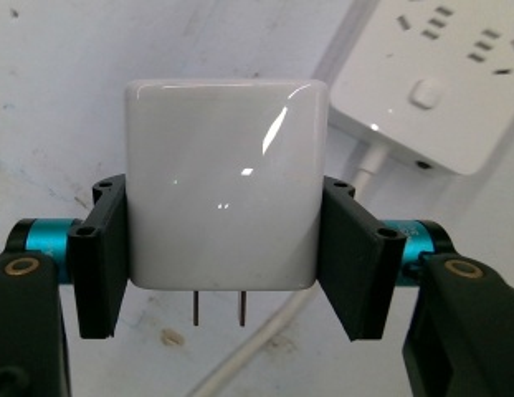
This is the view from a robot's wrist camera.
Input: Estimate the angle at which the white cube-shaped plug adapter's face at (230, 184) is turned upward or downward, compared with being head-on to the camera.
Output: 8° downward
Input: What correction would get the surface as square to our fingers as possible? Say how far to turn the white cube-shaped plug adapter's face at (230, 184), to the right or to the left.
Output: Turn it 1° to the left
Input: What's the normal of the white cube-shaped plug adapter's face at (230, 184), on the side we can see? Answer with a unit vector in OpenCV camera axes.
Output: [0.20, 0.17, -0.96]
